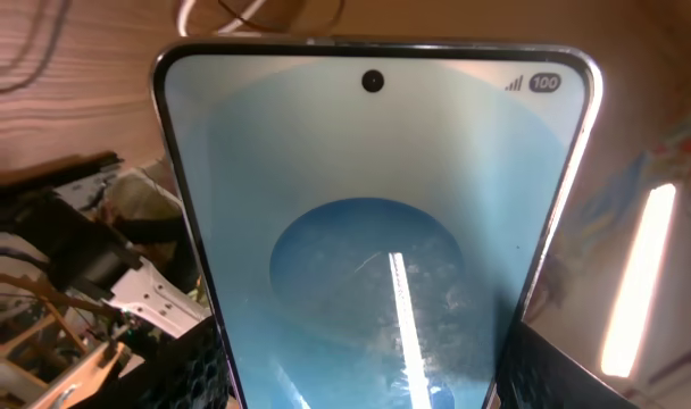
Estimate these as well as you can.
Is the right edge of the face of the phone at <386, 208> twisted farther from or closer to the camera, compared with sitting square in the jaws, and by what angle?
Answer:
0 deg
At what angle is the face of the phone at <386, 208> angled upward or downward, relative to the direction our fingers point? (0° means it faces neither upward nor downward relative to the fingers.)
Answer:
down by 2 deg
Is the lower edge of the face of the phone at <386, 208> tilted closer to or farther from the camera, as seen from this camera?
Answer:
farther
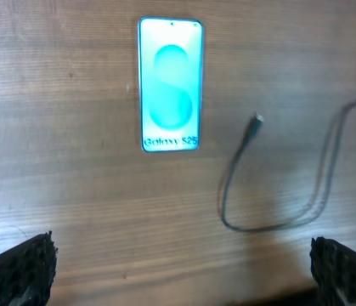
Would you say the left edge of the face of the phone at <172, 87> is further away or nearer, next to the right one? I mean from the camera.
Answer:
nearer
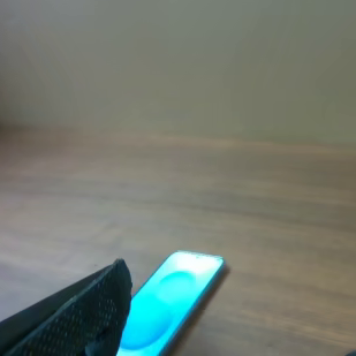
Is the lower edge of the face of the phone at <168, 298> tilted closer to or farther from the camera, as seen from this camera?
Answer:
closer
